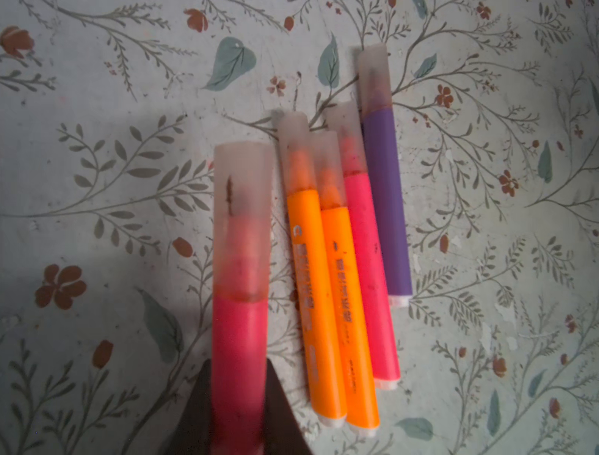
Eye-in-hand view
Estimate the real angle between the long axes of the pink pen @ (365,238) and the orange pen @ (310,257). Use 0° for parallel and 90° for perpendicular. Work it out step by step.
Ends: lower (388,389); upper (345,102)
Axis, upper to lower (right, down, forward): (0.14, 0.99, -0.05)
Other ends: upper (290,112); lower (332,427)
Other axis, lower to upper: (-0.13, -0.99, 0.07)
Result: 1 degree
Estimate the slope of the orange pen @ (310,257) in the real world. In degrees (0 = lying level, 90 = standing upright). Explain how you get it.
Ends: lower (332,427); upper (290,112)
Axis, upper to lower (right, down, forward): (0.13, 0.99, -0.07)
Up: (0.50, -0.11, -0.86)
Result: 1 degree
